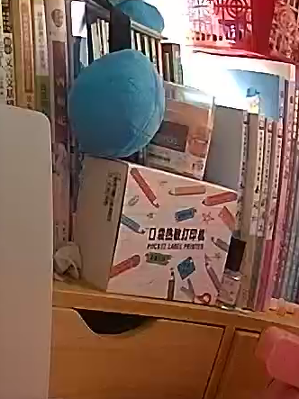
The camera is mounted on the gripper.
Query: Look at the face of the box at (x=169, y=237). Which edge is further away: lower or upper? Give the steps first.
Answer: Normal (right, down, forward): [0.61, 0.16, -0.78]
Result: Lower.
